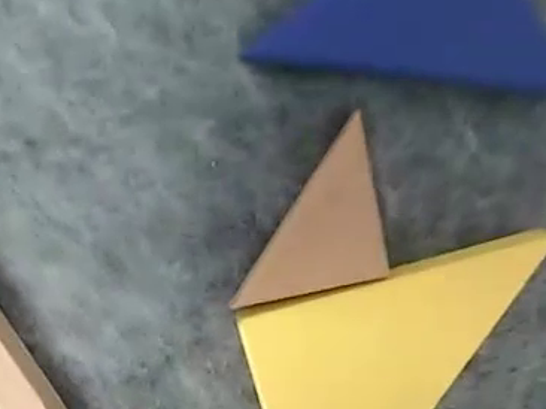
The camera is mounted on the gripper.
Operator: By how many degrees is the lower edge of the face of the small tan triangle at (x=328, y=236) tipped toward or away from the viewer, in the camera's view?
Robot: away by 7°
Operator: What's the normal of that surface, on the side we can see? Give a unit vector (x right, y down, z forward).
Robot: (0.04, 0.08, -1.00)
